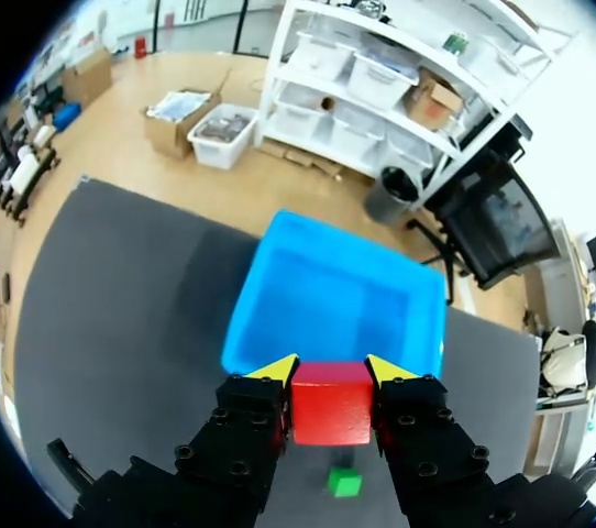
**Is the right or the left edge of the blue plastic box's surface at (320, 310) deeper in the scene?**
Right

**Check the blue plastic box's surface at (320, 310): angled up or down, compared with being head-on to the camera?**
Up

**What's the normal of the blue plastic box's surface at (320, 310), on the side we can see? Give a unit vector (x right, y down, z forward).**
(0.20, -0.34, -0.92)

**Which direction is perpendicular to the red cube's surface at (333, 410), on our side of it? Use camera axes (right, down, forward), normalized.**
(-0.11, -0.11, -0.99)

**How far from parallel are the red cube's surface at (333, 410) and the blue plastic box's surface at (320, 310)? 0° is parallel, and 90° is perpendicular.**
22 deg

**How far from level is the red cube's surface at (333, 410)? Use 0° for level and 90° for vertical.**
25 deg

